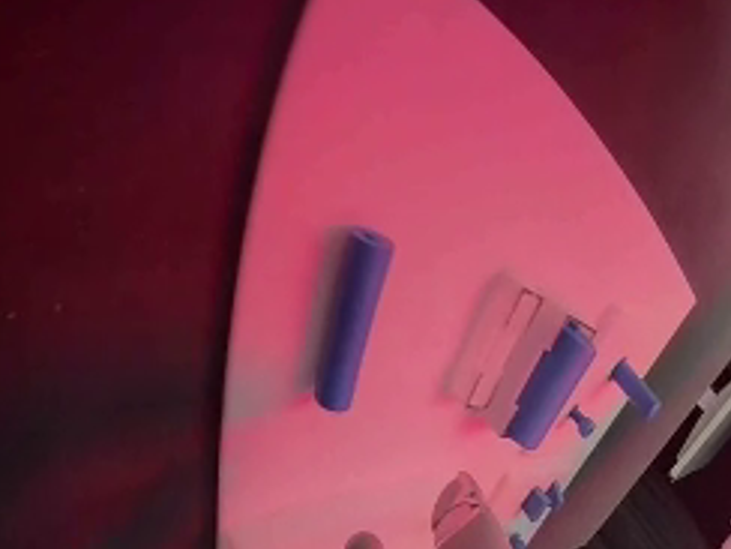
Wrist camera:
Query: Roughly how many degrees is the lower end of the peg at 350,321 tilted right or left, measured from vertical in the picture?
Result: left by 15 degrees
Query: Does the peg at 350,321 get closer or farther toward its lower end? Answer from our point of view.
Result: farther
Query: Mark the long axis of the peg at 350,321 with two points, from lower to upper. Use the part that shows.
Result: 327,410 and 376,230
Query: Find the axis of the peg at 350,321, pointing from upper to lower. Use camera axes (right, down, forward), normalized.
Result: (-0.31, 0.91, 0.28)
